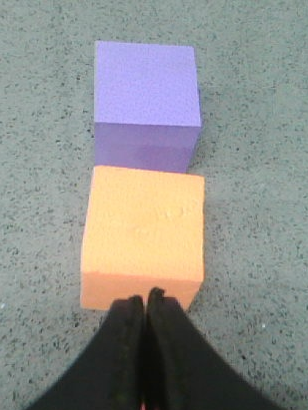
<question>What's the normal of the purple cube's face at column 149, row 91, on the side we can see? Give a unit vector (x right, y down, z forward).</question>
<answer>(0.10, -0.46, -0.88)</answer>
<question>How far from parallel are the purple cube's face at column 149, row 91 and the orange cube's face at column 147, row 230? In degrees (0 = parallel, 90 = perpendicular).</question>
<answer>0 degrees</answer>
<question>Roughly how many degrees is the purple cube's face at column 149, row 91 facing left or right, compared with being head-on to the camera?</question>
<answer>Right by 7 degrees</answer>
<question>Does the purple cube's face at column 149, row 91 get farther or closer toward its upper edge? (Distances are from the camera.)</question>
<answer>Farther</answer>
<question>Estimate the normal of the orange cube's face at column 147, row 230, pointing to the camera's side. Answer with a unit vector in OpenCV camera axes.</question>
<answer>(0.10, -0.46, -0.88)</answer>
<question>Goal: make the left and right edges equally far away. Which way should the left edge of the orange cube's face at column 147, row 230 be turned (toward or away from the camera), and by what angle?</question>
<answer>Turn it away from the camera by 6 degrees</answer>
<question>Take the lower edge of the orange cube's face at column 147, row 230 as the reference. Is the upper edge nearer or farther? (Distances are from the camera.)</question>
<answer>Farther</answer>
